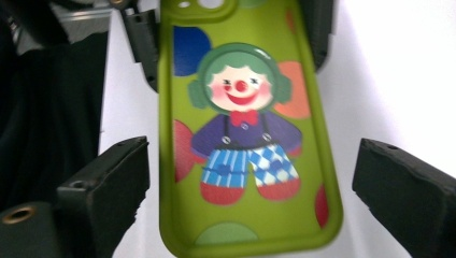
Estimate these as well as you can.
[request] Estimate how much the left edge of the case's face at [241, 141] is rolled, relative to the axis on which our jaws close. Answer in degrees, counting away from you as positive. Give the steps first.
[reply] Normal (right, down, forward): (0.03, -0.28, -0.96)
Line between the fingertips: (1.00, 0.01, 0.01)
Result: -1
